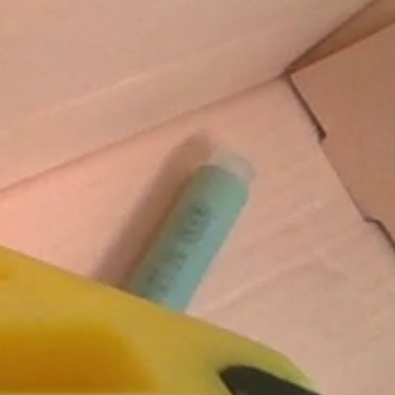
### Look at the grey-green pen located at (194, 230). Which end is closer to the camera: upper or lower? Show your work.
Ends: lower (149, 305); upper (239, 157)
Axis, upper to lower (right, down, forward): x=-0.46, y=0.73, z=-0.50
Result: Lower

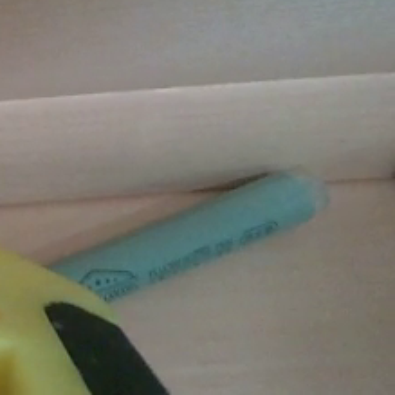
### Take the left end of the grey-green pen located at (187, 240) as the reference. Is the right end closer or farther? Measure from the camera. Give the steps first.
Ends: right (324, 185); left (62, 291)
Axis, left to right (right, down, forward): x=0.79, y=-0.38, z=0.48
Result: Farther

